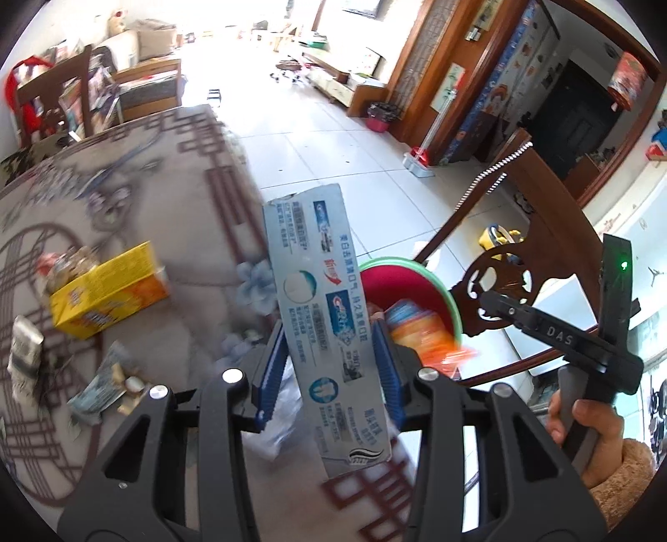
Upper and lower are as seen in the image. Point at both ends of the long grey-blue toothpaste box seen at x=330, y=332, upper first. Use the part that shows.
x=305, y=188 and x=358, y=471

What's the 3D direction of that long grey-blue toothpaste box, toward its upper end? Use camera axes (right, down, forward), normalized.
x=-0.17, y=-0.98, z=-0.05

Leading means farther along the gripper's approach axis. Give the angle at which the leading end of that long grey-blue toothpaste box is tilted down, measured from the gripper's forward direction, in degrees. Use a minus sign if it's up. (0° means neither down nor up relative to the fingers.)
-75

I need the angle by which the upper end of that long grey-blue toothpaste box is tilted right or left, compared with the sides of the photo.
11° left.

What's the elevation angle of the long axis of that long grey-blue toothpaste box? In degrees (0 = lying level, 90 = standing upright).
29°.

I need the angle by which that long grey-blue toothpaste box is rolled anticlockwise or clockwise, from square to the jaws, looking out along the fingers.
11° anticlockwise.

